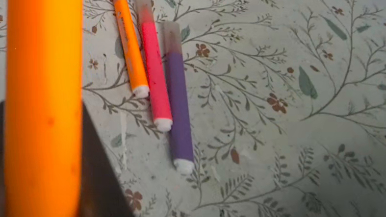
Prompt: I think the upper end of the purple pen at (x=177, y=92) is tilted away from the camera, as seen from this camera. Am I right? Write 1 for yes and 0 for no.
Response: 1

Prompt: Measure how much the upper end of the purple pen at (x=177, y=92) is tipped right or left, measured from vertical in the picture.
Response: left by 5 degrees

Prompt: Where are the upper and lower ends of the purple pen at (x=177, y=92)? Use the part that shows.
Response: (x=171, y=21) and (x=185, y=175)

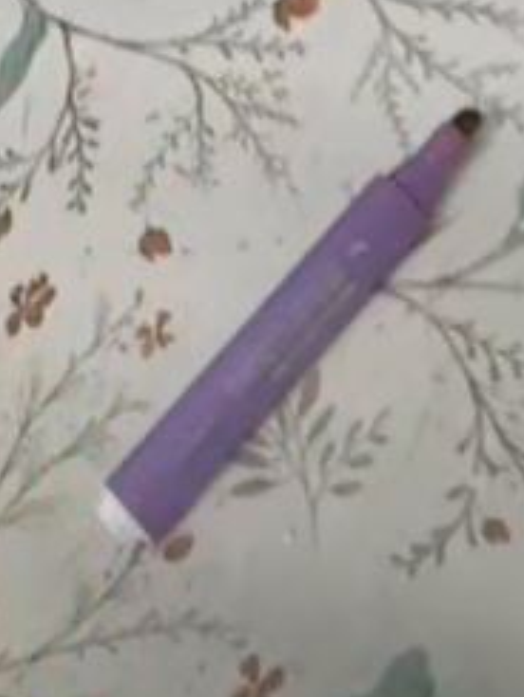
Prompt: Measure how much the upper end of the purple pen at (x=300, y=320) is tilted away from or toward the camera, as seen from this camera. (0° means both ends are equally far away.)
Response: away from the camera by 5 degrees

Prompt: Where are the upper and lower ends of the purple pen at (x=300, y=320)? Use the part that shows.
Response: (x=478, y=113) and (x=119, y=531)

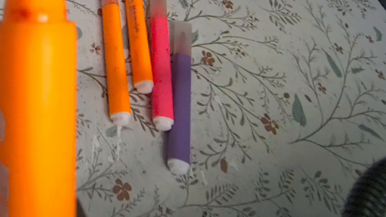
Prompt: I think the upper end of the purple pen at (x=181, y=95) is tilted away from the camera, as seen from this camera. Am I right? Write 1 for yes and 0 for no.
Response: 1

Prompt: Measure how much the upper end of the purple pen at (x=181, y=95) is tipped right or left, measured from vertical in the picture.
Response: right by 1 degree

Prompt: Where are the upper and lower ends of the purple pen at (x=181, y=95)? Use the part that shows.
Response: (x=182, y=21) and (x=179, y=175)

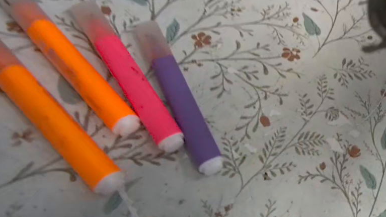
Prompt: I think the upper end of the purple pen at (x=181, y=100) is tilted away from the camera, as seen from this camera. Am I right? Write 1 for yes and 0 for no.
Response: 1

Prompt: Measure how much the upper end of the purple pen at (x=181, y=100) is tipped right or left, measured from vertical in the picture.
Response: left by 26 degrees

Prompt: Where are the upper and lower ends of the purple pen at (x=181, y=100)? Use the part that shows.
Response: (x=143, y=23) and (x=216, y=172)

